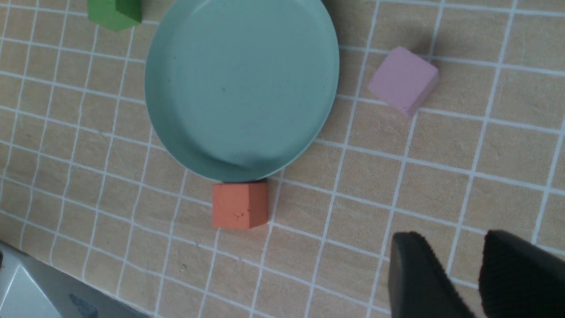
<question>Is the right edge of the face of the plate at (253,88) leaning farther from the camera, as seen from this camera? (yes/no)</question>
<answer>no</answer>
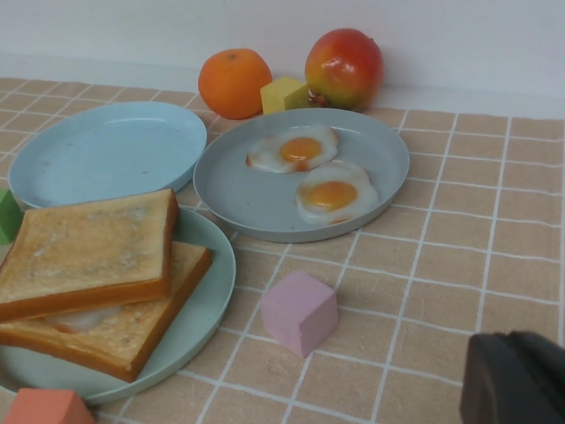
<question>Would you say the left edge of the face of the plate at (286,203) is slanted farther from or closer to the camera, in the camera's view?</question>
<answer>farther</answer>
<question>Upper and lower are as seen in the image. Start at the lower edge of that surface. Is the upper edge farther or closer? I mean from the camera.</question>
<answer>farther</answer>
